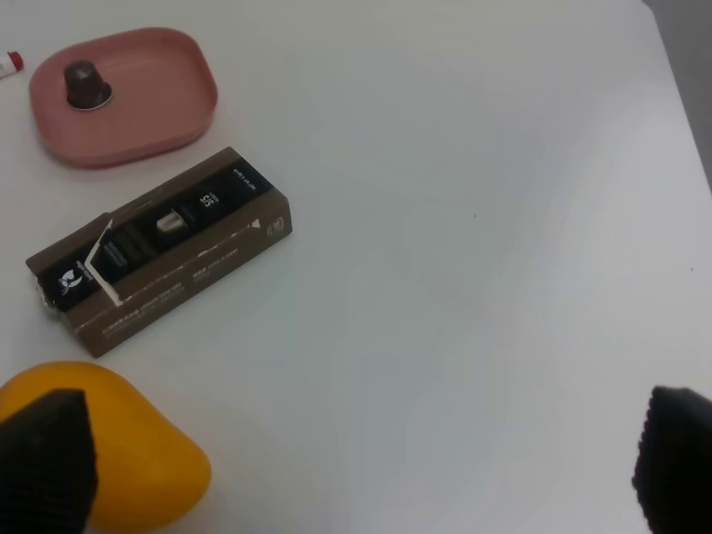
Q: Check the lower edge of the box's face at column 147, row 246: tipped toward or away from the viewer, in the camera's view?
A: Toward
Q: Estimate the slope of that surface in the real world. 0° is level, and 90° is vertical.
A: 2 deg
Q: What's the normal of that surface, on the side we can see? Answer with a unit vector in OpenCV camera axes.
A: x=0.01, y=-0.57, z=-0.82
